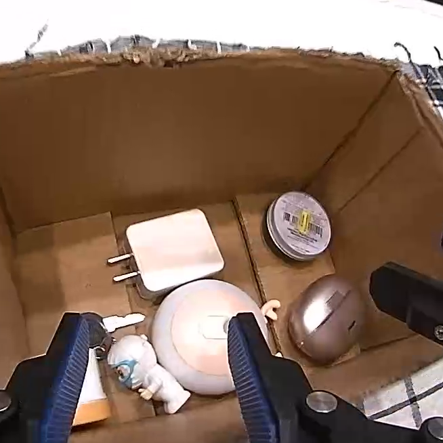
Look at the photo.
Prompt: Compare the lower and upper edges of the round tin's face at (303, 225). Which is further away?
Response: the upper edge

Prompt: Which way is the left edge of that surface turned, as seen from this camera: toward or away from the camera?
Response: toward the camera

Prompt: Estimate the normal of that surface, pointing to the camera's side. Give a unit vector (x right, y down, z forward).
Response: (0.36, -0.40, -0.84)

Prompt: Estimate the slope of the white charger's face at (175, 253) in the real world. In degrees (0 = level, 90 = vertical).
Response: 4°

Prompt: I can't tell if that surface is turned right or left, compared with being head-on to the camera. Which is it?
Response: right

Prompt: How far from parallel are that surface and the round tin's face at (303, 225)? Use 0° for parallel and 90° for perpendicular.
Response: 3°

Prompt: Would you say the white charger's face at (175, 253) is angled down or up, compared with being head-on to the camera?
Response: up

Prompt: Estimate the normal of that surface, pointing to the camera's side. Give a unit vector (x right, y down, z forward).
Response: (0.31, -0.39, -0.87)

